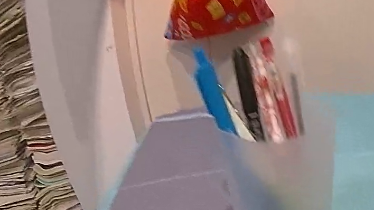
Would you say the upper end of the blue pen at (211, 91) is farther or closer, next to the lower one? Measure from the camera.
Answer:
closer
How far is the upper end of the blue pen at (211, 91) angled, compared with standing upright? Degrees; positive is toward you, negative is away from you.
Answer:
-6
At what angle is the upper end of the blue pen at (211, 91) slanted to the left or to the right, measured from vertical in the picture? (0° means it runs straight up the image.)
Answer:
19 degrees to the left
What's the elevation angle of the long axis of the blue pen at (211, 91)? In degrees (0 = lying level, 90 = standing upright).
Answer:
77 degrees
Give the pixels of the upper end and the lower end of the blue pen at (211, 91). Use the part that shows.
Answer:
(196, 46) and (228, 137)
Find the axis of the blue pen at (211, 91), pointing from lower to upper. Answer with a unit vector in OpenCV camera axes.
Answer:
(-0.39, -0.90, -0.20)
